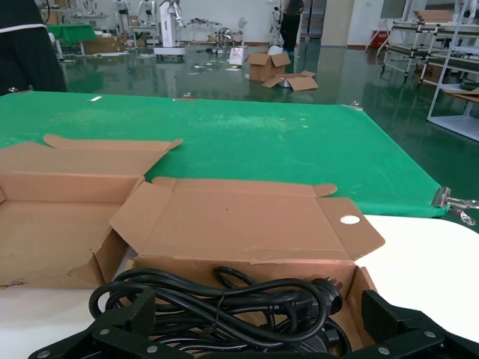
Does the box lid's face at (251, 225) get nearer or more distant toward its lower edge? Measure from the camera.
nearer

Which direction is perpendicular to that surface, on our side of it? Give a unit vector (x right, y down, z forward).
x=0.02, y=-0.92, z=-0.38

